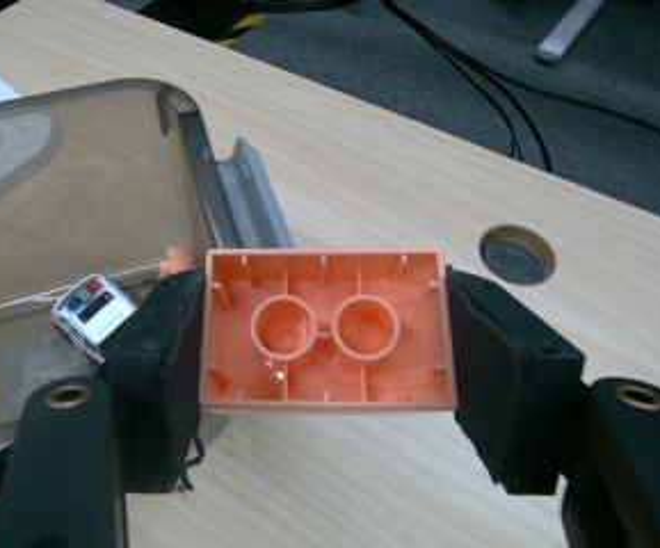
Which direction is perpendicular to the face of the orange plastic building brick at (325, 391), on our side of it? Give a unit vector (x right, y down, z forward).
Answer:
[0.03, -0.32, -0.95]
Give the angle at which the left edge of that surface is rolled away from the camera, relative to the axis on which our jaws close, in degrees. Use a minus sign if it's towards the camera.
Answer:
5
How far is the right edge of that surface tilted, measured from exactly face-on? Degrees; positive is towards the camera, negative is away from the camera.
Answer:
-1
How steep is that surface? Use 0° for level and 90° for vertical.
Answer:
14 deg
